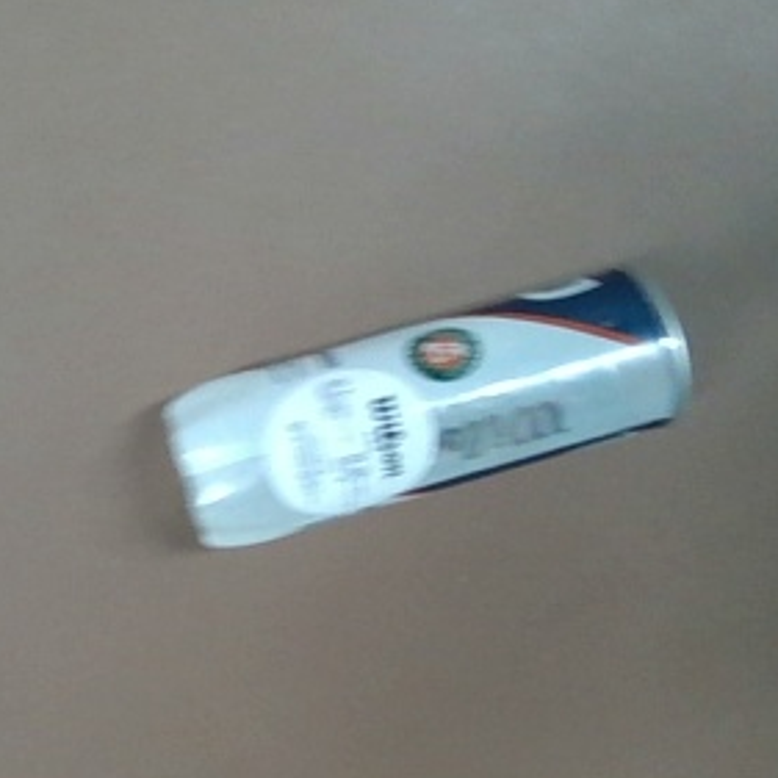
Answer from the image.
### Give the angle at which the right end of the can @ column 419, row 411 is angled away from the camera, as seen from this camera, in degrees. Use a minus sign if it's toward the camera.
13

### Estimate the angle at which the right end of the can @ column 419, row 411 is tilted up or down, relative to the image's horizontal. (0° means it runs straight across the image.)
17 degrees up.

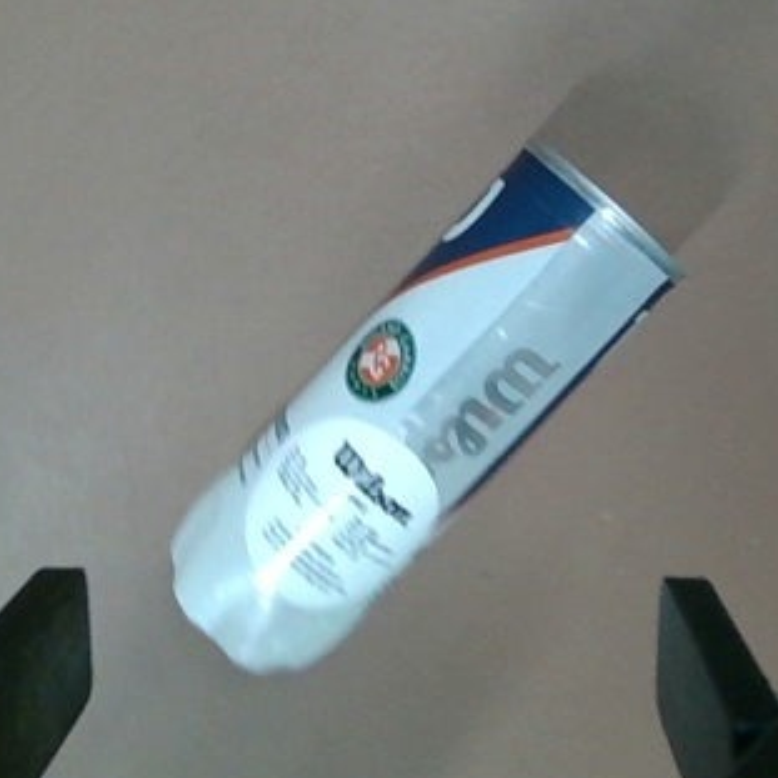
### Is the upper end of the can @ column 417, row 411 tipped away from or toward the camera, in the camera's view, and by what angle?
13 degrees toward.

